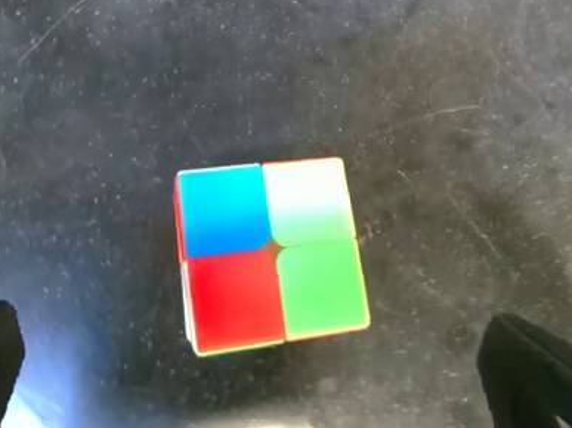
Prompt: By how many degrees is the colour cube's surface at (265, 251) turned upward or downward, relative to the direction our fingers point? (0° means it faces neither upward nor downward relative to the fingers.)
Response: 44 degrees up

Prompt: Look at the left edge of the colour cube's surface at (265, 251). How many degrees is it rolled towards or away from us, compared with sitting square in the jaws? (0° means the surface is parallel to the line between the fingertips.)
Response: 8 degrees towards

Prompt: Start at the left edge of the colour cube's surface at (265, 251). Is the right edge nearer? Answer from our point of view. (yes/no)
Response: No

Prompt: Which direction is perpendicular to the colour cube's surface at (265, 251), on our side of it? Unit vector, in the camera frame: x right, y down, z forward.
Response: x=0.20, y=-0.17, z=-0.96

